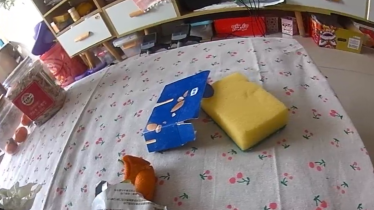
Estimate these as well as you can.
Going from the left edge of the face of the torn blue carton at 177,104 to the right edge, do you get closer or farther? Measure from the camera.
Closer
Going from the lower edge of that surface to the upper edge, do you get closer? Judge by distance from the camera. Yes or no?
No
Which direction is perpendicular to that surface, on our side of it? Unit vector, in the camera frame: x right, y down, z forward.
(-0.52, -0.69, -0.50)
